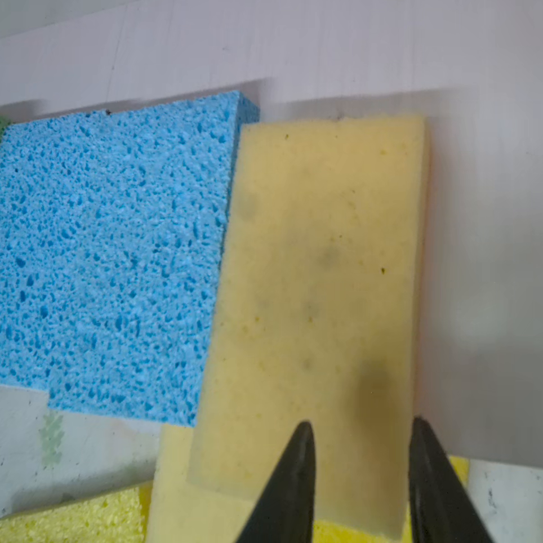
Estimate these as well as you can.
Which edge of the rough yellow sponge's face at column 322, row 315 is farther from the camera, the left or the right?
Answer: The left edge
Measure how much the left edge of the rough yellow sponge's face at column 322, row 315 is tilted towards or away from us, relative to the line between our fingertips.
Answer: Away from us by 18°
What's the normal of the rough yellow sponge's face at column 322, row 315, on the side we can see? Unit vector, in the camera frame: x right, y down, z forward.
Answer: x=-0.51, y=-0.11, z=-0.85
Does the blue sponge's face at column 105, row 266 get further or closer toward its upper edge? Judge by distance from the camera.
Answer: Further
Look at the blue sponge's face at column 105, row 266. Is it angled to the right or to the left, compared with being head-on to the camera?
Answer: To the left
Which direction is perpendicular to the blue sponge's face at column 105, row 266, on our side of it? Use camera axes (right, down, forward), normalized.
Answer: x=-0.53, y=-0.13, z=-0.84
